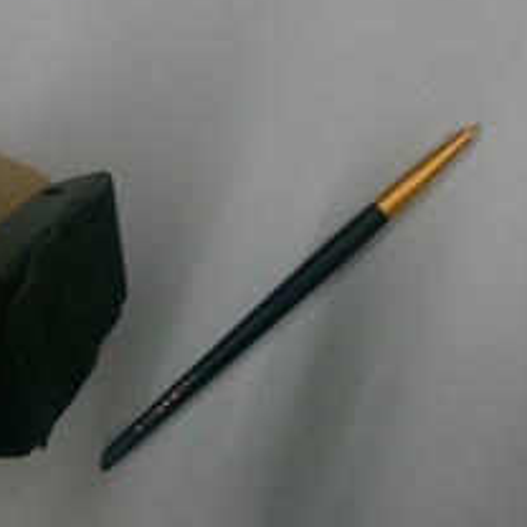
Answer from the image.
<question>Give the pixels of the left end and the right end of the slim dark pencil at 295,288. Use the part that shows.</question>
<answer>99,464 and 477,125</answer>
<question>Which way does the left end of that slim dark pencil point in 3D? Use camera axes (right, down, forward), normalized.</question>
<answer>x=-0.75, y=0.66, z=0.06</answer>
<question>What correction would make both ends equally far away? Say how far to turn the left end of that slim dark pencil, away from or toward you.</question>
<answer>Turn it toward me by 3 degrees.</answer>
